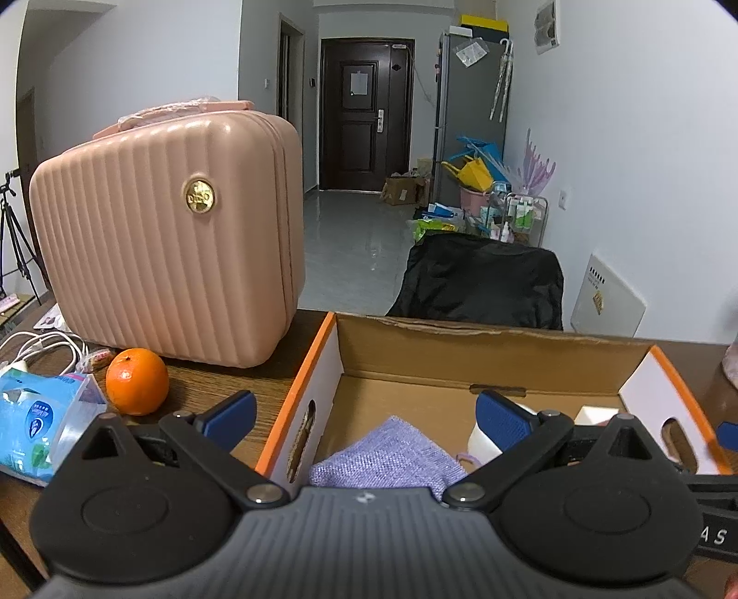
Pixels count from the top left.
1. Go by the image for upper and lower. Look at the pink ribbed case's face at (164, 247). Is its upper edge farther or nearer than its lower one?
nearer
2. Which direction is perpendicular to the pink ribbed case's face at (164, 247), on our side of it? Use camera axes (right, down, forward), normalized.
x=-0.06, y=0.49, z=-0.87
